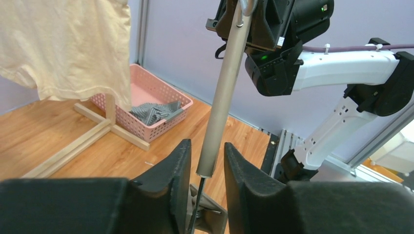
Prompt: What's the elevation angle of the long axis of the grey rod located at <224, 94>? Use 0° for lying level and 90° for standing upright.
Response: 48°

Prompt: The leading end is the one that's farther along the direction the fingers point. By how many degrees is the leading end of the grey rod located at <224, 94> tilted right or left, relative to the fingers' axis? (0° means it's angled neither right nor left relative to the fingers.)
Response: 16° right

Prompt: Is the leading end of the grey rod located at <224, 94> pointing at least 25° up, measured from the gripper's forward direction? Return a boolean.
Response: True

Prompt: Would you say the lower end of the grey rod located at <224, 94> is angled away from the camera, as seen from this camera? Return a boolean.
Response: False

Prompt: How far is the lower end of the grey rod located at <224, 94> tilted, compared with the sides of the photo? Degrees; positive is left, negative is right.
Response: 14

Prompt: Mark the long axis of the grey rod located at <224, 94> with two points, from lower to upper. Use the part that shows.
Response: <203, 177> and <246, 3>

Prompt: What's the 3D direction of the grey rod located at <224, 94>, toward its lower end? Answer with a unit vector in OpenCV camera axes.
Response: [-0.25, 0.97, -0.07]

